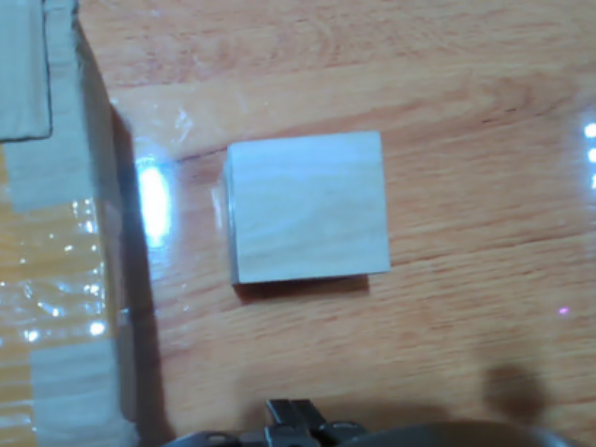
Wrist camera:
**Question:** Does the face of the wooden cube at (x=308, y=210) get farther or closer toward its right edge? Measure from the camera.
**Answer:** farther

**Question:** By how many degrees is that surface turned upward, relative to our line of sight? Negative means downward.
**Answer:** 7

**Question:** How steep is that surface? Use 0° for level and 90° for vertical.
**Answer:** 2°

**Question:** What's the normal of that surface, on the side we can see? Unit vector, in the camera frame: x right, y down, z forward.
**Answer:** [0.19, -0.10, -0.98]

